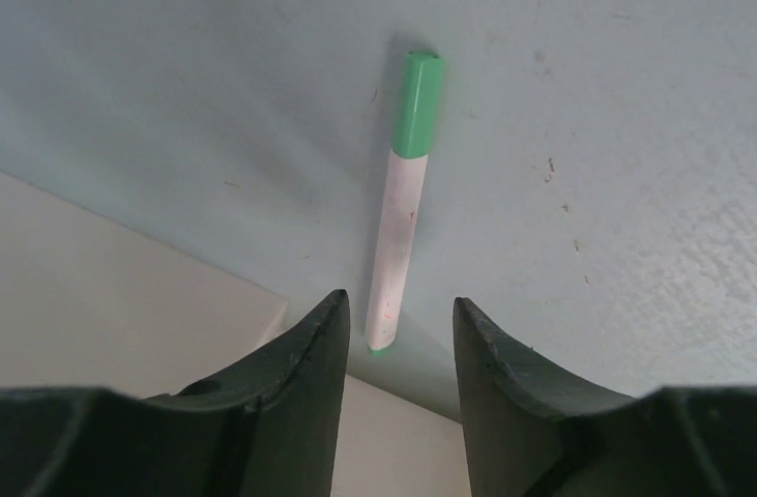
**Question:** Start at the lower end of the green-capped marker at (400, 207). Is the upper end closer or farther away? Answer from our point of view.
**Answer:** Closer

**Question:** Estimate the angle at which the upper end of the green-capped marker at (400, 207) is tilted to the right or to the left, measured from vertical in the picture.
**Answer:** To the right by 9 deg

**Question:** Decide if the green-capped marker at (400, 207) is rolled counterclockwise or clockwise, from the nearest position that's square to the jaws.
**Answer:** Clockwise

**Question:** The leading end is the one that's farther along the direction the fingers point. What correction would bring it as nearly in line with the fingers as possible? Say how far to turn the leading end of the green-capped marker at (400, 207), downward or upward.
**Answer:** Turn it downward by 75 deg

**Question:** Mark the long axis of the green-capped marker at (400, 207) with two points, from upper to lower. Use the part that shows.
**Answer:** (425, 52) and (375, 354)

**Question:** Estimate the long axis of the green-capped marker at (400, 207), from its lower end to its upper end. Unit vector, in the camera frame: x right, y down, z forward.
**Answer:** [0.11, -0.81, -0.58]

